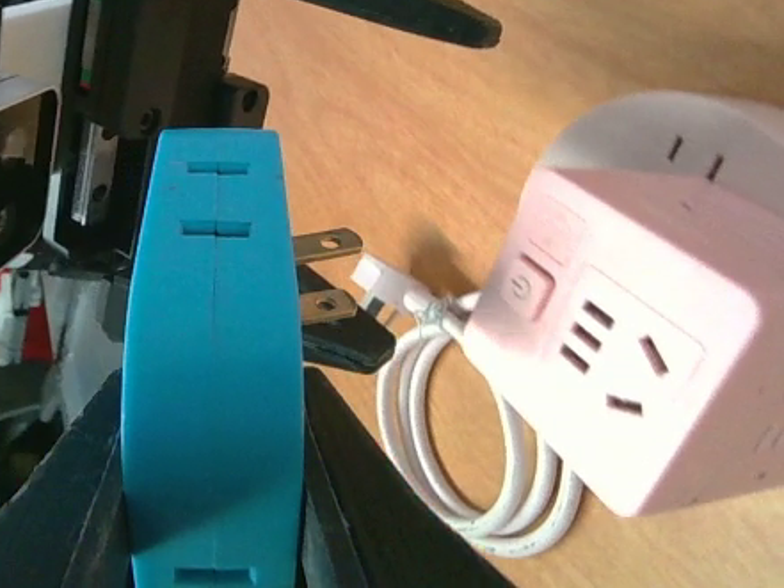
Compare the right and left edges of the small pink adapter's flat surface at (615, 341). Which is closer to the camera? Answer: Right
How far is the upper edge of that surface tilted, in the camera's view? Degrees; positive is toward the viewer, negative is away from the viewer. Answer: 6
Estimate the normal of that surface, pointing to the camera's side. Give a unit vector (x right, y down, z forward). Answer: x=-0.78, y=0.03, z=-0.62
